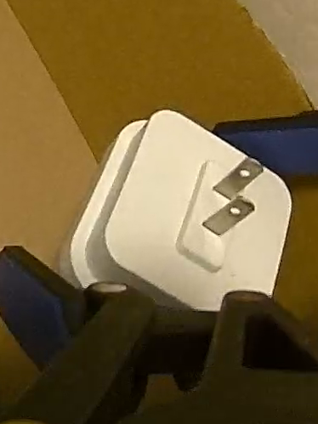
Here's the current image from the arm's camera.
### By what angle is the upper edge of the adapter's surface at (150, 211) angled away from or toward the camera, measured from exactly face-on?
27 deg away

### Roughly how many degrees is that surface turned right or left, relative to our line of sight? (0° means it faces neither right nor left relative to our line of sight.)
28 deg right

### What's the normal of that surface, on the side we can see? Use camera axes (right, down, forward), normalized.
(0.44, -0.41, -0.80)

